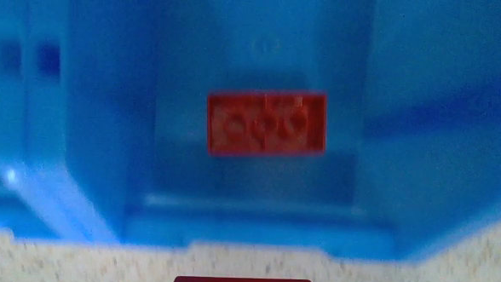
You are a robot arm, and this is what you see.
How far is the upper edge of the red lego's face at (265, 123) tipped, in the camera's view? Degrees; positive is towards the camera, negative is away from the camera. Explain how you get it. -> Normal (right, down, forward): x=0.07, y=-0.06, z=-1.00
Result: -6
